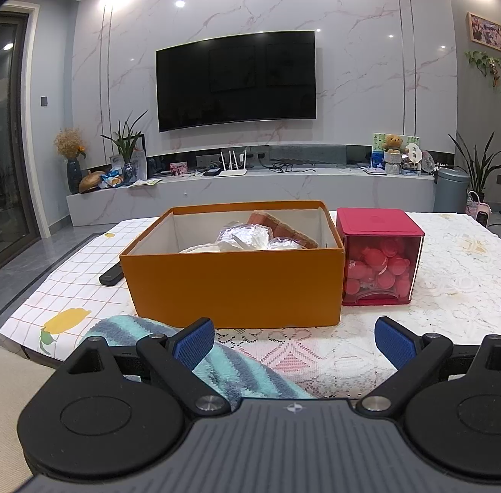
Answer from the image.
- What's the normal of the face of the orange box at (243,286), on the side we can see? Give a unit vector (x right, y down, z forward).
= [-0.11, 0.45, -0.88]
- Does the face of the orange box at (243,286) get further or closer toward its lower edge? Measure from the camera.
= Further
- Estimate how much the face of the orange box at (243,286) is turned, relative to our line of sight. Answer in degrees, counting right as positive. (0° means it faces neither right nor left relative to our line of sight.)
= -9
